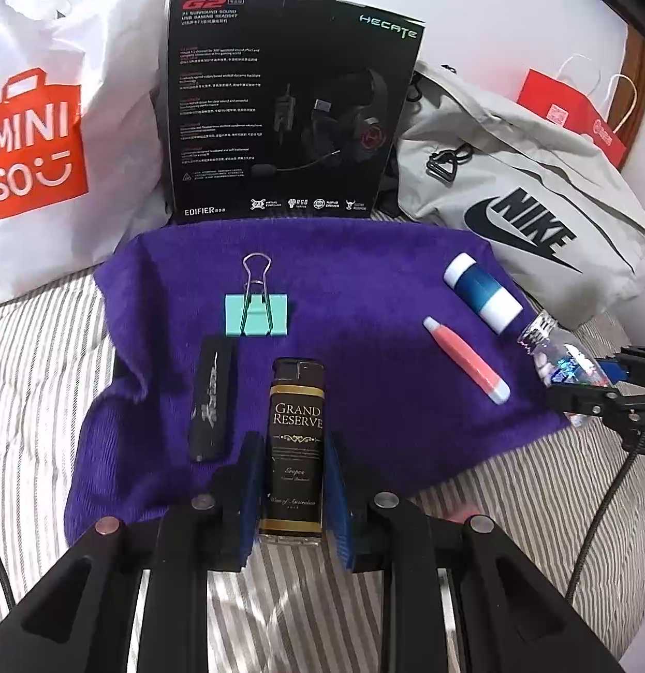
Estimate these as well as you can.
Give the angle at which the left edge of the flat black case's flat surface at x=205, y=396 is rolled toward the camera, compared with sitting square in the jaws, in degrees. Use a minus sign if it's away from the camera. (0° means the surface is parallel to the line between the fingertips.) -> 8
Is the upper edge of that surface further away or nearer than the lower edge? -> further away
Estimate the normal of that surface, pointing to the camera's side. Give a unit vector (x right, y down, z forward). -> (0.23, -0.60, -0.77)
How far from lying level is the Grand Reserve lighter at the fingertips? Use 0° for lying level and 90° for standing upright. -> 3°
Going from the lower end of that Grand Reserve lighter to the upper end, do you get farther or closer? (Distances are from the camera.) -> farther
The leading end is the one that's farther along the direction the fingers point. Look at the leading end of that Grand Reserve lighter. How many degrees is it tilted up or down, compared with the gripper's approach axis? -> 46° up
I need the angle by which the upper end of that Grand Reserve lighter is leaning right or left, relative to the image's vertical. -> 1° right
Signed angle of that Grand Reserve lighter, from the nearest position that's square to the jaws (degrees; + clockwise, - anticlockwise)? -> 2
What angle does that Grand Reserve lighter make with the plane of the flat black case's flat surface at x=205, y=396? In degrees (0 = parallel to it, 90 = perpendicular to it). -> 5°
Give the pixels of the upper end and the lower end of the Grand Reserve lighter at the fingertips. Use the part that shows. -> x=296, y=358 and x=293, y=538
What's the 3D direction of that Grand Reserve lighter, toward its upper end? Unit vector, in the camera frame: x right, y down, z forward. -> (-0.03, -0.84, 0.54)
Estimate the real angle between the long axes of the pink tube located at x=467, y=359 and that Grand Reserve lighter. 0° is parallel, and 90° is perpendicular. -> 41°
